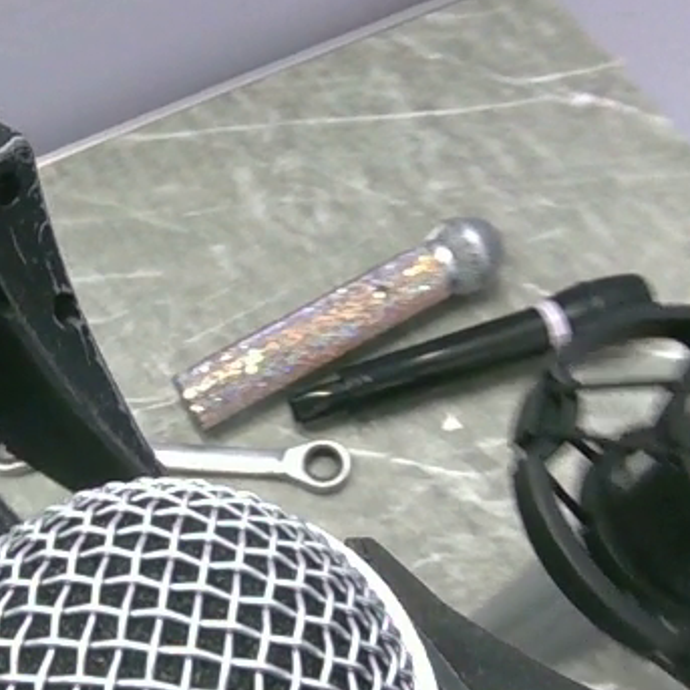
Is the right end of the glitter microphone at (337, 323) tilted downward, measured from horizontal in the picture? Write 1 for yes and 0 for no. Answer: 0
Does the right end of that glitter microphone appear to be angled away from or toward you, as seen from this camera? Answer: away
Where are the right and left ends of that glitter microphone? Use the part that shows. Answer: (500, 234) and (183, 406)
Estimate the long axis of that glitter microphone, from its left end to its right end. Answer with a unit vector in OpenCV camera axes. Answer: (0.84, -0.46, 0.27)
